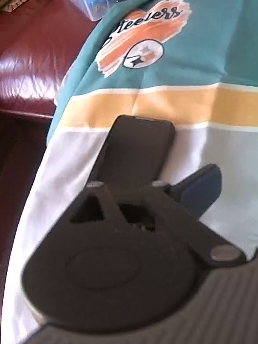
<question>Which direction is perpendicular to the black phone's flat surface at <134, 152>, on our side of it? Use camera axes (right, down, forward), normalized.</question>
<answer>(-0.46, -0.45, -0.77)</answer>
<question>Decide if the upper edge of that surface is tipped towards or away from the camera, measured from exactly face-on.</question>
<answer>away</answer>
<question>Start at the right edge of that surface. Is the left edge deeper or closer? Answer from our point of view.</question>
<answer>deeper</answer>
